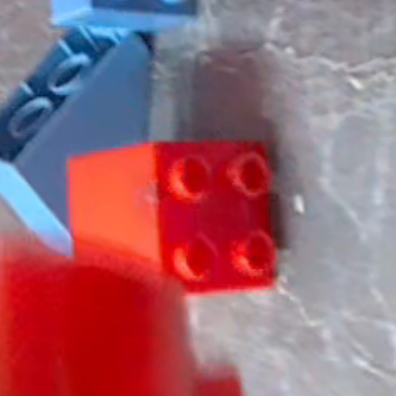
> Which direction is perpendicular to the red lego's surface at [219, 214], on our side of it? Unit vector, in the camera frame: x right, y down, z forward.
x=0.51, y=-0.05, z=-0.86
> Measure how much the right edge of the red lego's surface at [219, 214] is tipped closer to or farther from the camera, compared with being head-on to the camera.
farther from the camera by 32 degrees
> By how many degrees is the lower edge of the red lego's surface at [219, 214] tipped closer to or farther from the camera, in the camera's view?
closer to the camera by 3 degrees
